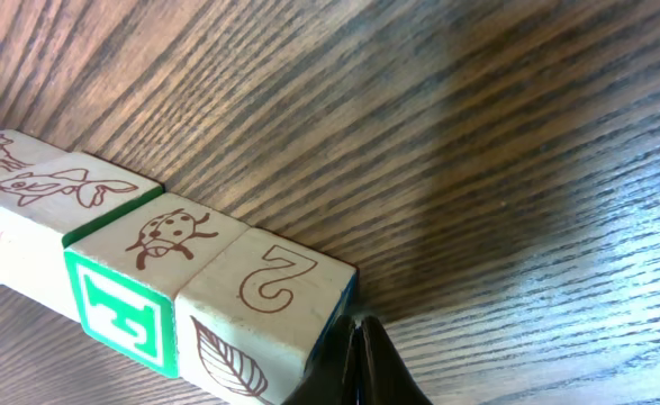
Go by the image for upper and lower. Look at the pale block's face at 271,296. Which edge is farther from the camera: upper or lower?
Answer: the upper edge
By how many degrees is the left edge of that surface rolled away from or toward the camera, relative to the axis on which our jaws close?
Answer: toward the camera by 9 degrees
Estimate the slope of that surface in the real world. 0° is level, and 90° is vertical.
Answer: 87 degrees
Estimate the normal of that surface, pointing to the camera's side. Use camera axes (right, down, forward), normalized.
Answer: x=0.12, y=-0.82, z=-0.56
